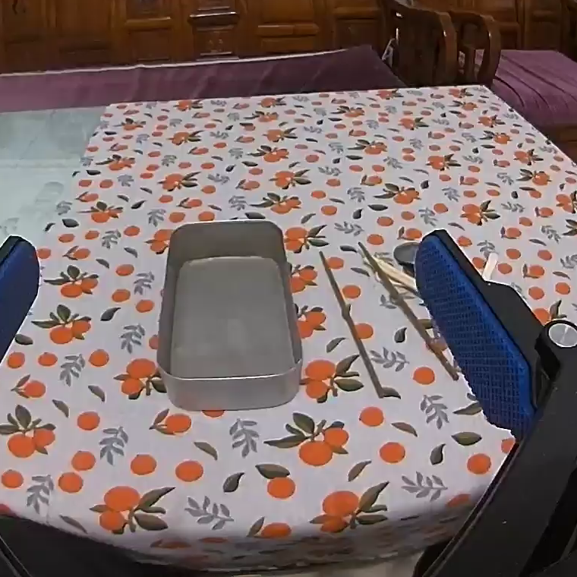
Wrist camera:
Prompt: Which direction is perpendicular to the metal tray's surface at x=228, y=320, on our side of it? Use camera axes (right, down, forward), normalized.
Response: (0.03, -0.68, -0.73)

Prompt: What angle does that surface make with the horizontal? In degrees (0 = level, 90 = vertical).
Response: 1°

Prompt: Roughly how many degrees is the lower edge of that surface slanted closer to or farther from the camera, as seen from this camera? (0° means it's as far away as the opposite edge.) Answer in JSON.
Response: {"direction": "closer", "degrees": 39}

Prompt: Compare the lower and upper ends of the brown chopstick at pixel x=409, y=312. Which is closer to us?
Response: the lower end

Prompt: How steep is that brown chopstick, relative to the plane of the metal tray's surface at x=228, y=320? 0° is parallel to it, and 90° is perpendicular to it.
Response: 2°

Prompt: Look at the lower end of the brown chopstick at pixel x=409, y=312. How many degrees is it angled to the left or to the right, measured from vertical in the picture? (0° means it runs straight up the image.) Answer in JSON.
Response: {"direction": "right", "degrees": 36}

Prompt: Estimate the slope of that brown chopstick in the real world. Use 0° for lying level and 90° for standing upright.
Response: 3°

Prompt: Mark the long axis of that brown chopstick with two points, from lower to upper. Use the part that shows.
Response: x=458, y=379 and x=359, y=245

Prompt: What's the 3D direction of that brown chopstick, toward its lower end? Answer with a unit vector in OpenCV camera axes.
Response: (0.37, 0.71, -0.60)

